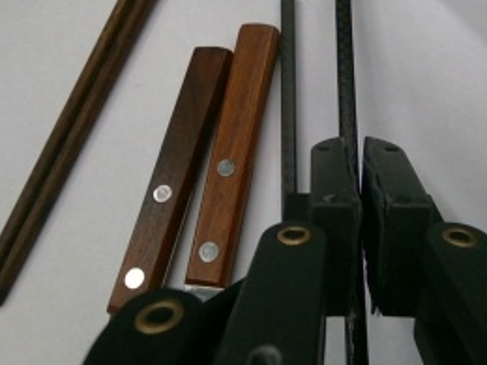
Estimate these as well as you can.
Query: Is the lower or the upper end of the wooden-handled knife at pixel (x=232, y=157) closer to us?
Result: lower
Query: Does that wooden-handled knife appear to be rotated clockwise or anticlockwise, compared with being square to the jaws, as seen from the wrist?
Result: clockwise
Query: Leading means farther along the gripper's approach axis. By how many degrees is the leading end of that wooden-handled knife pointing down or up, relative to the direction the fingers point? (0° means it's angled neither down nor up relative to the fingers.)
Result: 48° up
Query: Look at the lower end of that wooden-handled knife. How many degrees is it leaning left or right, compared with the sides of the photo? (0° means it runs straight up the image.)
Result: 12° left
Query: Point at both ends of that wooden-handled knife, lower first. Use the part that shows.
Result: (x=203, y=298) and (x=260, y=23)
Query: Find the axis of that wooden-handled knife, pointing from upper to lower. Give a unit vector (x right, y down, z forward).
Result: [-0.17, 0.94, -0.29]
